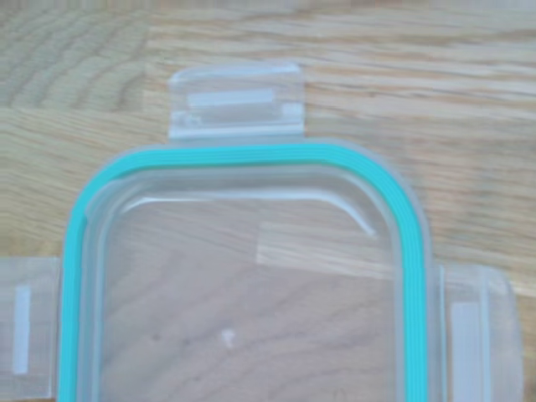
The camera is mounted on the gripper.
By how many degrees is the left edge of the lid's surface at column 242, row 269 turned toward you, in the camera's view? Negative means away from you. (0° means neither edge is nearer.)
-19
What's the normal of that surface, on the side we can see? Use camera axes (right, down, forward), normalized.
[-0.28, -0.09, -0.96]
